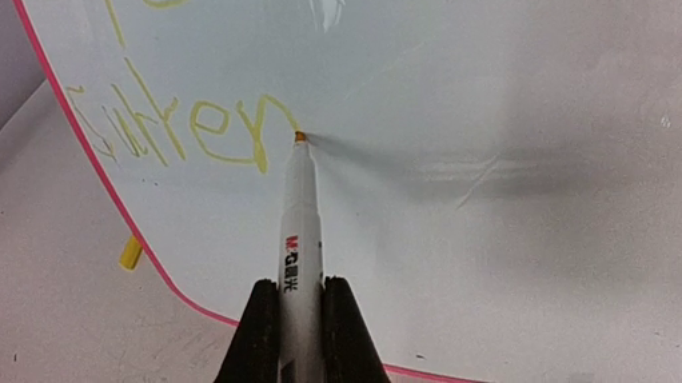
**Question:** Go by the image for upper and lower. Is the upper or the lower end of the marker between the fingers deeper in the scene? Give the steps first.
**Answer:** Ends: lower column 300, row 382; upper column 301, row 132
Axis, upper to lower (right, down, forward): x=0.07, y=0.64, z=-0.77
Result: Upper

